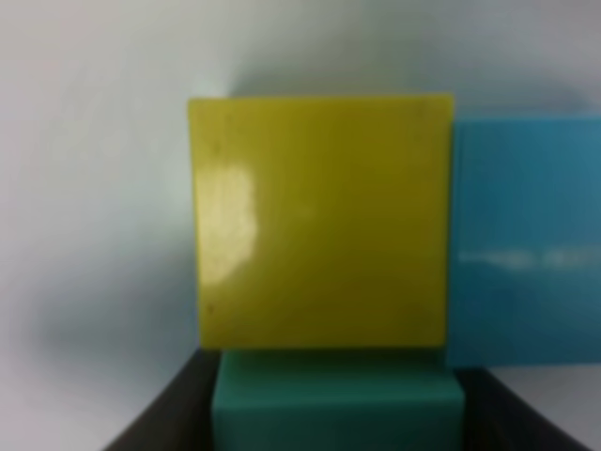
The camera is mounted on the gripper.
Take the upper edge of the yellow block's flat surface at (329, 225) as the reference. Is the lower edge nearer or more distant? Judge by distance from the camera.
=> More distant.
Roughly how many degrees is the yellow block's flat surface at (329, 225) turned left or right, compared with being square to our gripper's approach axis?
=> Left by 2°.
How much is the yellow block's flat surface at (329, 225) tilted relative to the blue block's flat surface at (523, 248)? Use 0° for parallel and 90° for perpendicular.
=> 1°.
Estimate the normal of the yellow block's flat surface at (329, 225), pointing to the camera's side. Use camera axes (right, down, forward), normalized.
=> x=-0.01, y=0.17, z=-0.99
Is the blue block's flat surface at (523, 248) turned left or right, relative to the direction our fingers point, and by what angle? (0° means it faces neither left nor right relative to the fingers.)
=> Left by 3°.
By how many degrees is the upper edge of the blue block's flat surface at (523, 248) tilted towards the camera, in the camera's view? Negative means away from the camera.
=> 13
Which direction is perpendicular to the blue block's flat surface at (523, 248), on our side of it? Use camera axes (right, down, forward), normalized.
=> x=-0.02, y=0.17, z=-0.98
